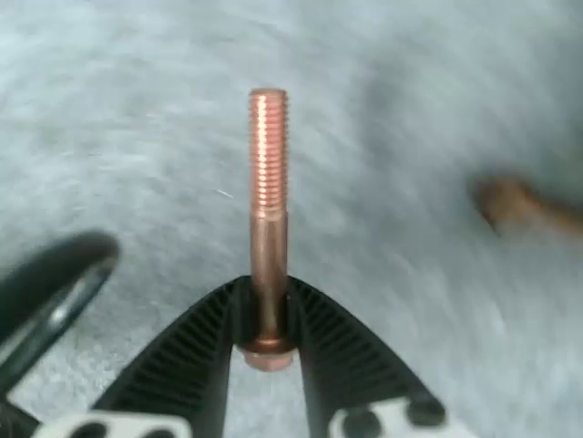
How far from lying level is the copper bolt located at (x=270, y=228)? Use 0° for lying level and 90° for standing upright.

3°.

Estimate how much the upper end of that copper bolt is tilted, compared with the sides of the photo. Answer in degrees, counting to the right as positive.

-1

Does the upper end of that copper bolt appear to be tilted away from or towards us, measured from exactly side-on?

Towards.

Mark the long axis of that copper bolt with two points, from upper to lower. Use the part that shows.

(x=268, y=89) and (x=272, y=370)

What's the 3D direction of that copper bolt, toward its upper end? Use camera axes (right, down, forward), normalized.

(0.01, -0.92, -0.39)

